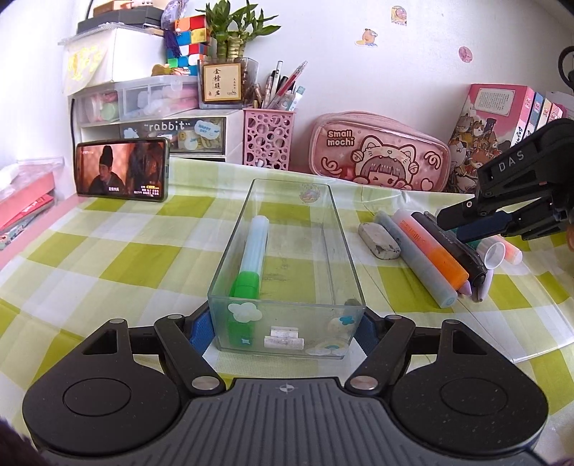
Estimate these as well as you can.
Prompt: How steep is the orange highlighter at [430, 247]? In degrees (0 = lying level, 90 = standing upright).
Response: 0°

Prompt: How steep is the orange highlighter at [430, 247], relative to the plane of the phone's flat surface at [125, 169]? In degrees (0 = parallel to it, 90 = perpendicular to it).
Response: 71°

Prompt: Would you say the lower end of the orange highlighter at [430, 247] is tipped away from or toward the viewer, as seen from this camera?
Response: toward the viewer

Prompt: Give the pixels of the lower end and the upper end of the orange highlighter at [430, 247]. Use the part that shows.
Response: [463, 284] and [396, 211]

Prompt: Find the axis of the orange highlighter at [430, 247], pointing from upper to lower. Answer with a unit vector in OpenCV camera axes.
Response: (0.14, 0.51, -0.85)

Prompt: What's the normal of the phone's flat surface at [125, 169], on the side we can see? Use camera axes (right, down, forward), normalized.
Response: (-0.06, 0.26, -0.96)

